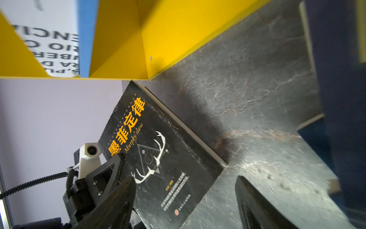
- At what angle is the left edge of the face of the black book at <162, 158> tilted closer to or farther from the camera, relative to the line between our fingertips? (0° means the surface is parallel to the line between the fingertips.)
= 29 degrees farther
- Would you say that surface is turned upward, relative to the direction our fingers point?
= yes
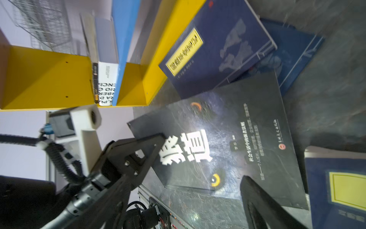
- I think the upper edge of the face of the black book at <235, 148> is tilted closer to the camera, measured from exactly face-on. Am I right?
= yes
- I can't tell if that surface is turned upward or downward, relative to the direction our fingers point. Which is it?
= up
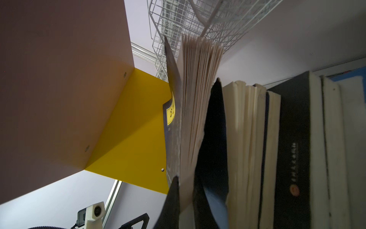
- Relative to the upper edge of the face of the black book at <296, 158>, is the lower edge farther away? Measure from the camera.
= no
